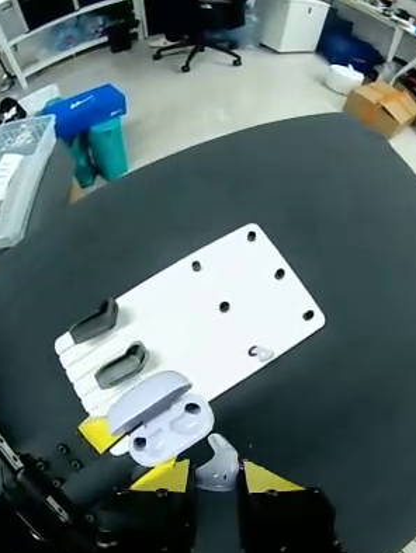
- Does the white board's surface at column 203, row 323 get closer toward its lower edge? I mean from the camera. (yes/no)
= yes
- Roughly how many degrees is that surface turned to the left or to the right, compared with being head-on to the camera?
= 1 deg to the left
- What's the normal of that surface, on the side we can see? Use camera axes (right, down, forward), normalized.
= (0.00, -0.37, -0.93)
